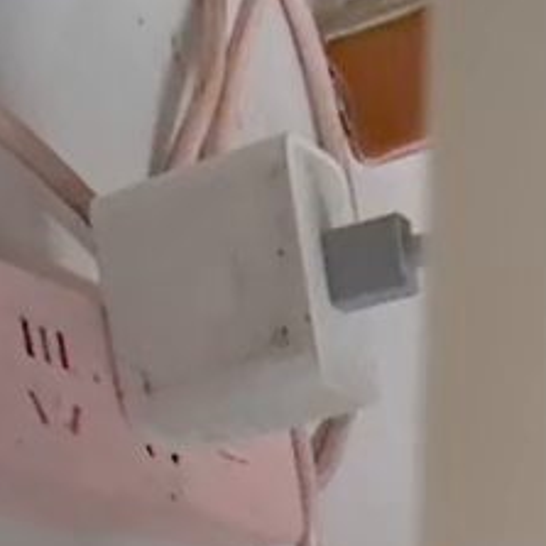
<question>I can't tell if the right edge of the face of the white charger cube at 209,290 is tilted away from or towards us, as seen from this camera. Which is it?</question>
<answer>towards us</answer>
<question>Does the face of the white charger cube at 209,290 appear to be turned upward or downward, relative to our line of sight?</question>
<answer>upward</answer>
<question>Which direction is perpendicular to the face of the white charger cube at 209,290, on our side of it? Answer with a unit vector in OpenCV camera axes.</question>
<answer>x=-0.49, y=-0.22, z=-0.84</answer>
